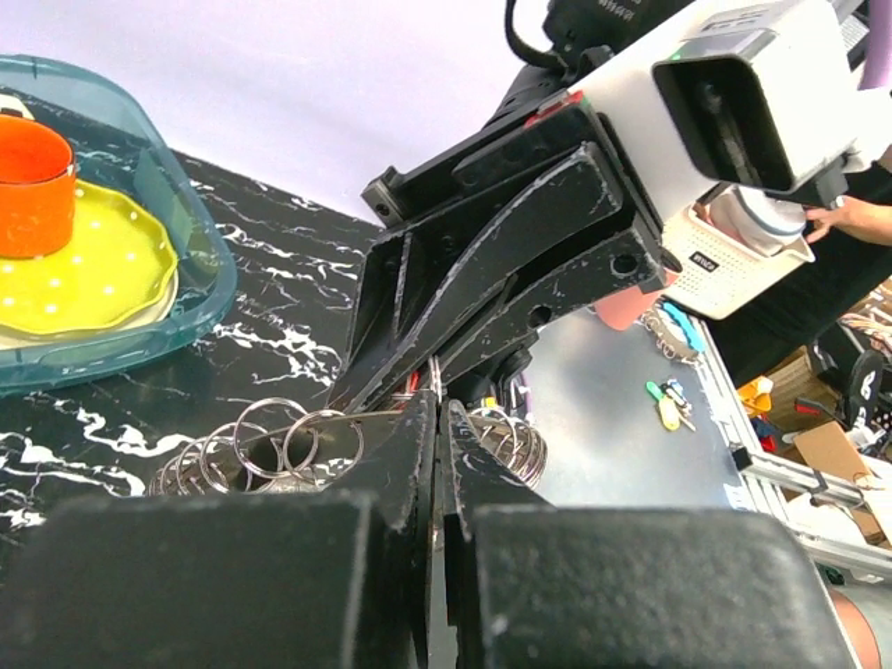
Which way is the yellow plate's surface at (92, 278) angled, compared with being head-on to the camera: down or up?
up
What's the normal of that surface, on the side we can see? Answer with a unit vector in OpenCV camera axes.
x=0.44, y=-0.61, z=-0.66
